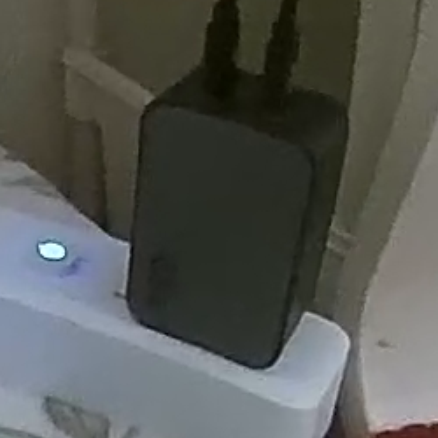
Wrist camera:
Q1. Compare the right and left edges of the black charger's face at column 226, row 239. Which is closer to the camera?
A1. The right edge

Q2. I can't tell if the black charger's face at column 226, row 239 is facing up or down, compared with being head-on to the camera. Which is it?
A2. Down

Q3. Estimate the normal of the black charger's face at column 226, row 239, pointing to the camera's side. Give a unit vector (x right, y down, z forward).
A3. x=-0.31, y=0.42, z=-0.85

